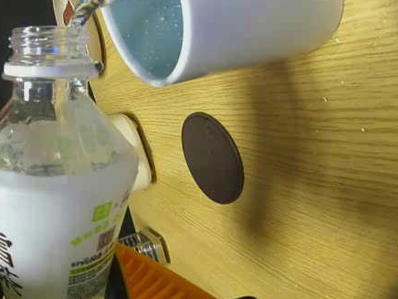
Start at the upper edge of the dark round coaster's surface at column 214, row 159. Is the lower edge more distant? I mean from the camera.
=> yes
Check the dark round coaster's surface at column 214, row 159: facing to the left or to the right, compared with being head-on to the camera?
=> left
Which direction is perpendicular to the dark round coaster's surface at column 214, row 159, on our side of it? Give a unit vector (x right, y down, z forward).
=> x=-0.73, y=0.40, z=-0.56
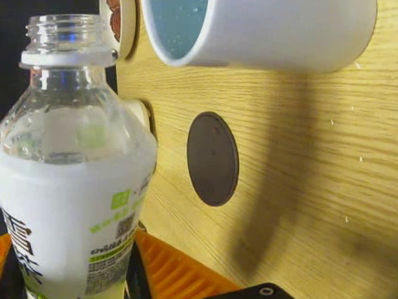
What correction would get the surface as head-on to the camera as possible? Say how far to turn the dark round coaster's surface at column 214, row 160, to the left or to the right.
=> turn it 54 degrees right
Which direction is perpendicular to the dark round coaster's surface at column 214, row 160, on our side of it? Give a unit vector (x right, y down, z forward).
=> x=-0.82, y=0.19, z=-0.54
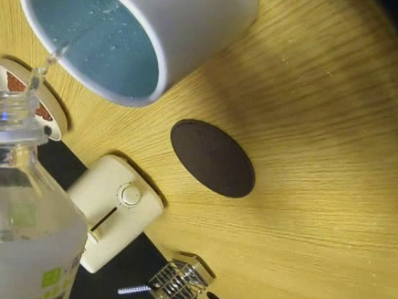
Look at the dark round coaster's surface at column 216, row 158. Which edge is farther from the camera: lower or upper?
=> lower
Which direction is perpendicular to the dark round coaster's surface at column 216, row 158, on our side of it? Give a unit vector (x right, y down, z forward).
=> x=-0.47, y=0.65, z=-0.60
